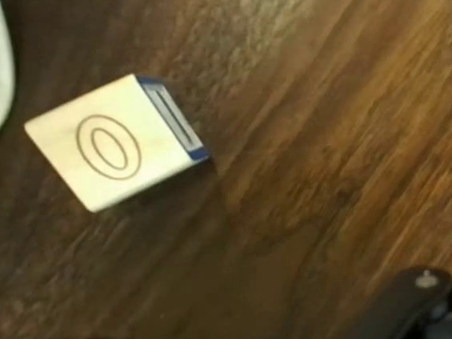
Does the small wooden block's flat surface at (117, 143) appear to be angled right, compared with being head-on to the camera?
no
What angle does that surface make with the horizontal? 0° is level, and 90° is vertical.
3 deg
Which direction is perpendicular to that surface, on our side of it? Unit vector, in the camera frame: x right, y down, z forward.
(-0.16, 0.12, -0.98)
